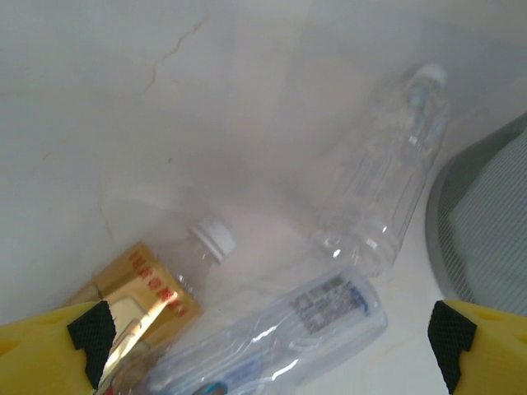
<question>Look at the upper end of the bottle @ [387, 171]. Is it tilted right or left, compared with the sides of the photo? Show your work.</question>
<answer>Ends: upper [429, 62]; lower [349, 267]
Result: Right</answer>
